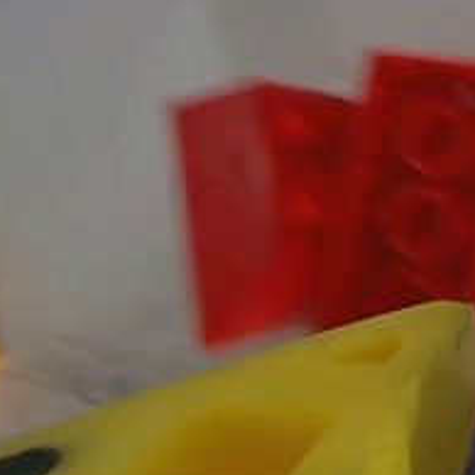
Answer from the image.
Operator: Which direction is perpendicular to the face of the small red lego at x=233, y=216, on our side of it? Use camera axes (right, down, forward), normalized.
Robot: x=-0.56, y=0.02, z=-0.83
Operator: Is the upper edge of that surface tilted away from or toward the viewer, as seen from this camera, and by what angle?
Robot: 0°
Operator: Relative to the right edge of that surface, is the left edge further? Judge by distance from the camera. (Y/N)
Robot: Y
